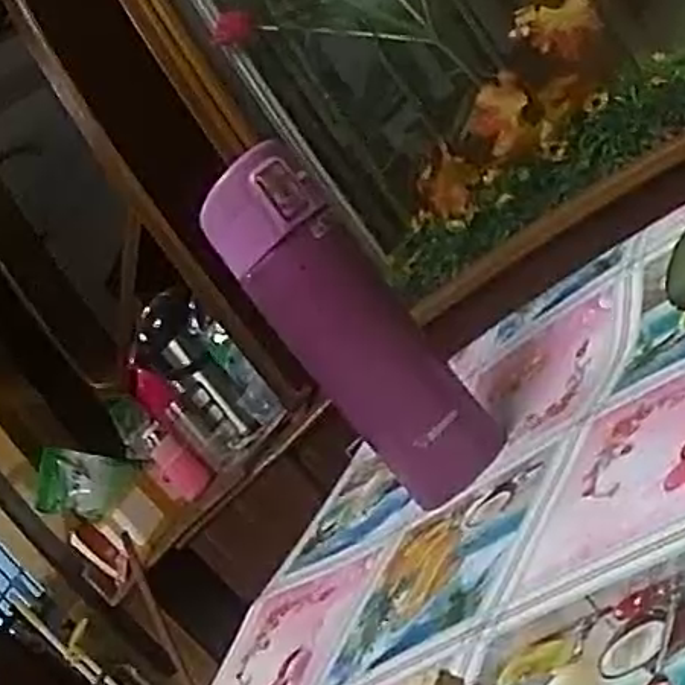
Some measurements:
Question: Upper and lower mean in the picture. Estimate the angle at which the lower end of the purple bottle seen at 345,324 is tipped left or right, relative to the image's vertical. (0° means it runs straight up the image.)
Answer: 35 degrees right

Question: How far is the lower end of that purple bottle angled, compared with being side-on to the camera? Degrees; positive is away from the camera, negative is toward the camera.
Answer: 6

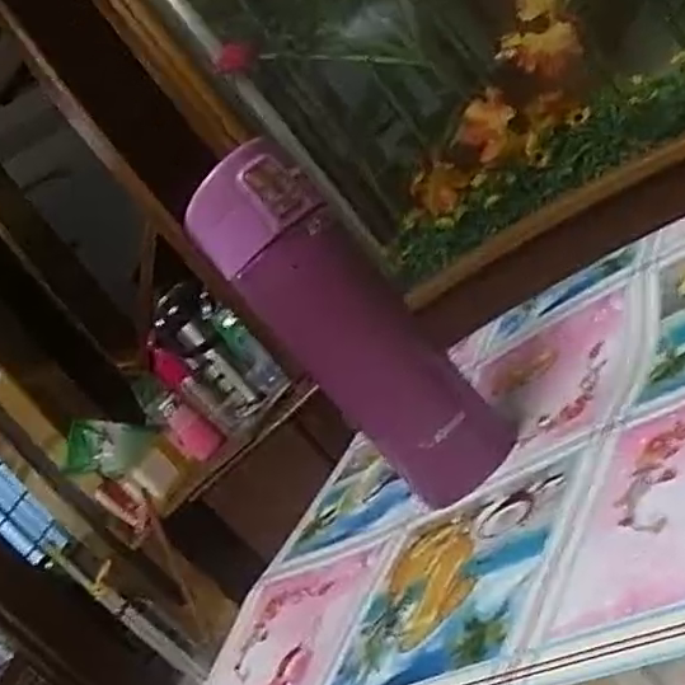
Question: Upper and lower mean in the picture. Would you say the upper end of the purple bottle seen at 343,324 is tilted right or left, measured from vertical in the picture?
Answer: Left

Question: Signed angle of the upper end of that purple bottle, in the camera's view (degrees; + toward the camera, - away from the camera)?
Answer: 7

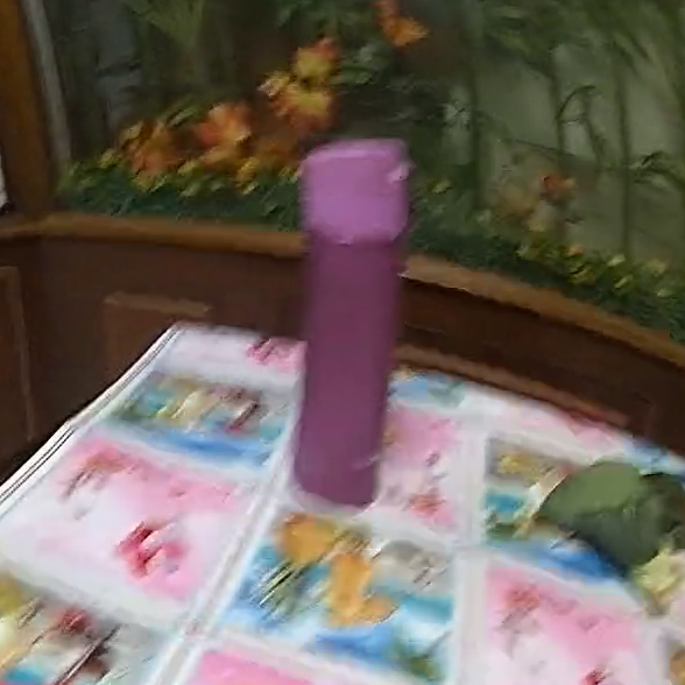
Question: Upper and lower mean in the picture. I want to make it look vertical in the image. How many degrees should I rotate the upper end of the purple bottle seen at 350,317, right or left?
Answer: Turn it 3 degrees left

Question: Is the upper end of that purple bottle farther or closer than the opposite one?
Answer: Closer

